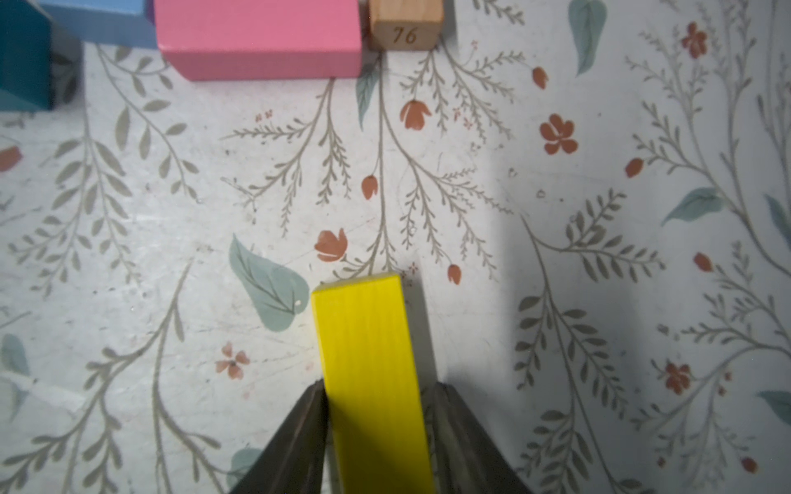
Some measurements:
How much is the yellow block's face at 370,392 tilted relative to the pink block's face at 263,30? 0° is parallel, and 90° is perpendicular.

3 degrees.

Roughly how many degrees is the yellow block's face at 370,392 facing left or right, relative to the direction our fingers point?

Right by 5 degrees.

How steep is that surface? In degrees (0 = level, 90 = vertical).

3 degrees.

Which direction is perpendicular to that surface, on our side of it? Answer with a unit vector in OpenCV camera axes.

[0.12, -0.02, -0.99]

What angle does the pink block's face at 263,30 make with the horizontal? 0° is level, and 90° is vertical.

2 degrees.

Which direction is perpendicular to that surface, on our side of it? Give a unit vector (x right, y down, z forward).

[0.16, 0.00, -0.99]

